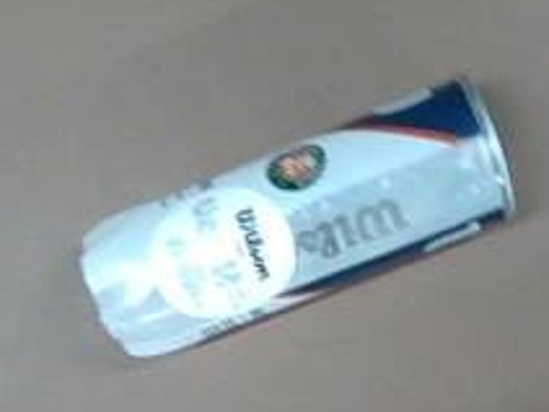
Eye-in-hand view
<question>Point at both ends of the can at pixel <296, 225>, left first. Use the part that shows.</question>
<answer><97, 308> and <500, 140></answer>
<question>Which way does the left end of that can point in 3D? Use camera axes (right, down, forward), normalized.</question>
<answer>[-0.92, 0.38, 0.06]</answer>
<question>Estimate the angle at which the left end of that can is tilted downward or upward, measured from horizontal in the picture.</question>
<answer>23° down</answer>
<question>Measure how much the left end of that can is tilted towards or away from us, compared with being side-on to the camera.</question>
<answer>3° away</answer>
